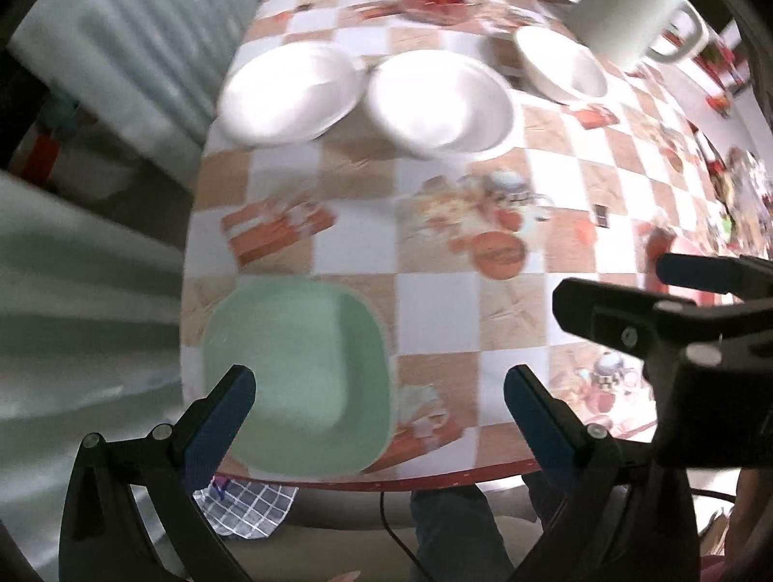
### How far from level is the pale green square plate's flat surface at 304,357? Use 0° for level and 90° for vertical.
5 degrees

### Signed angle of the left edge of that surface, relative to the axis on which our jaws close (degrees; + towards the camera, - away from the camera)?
-1

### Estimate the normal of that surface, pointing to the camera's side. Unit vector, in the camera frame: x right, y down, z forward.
[0.02, -0.18, -0.98]

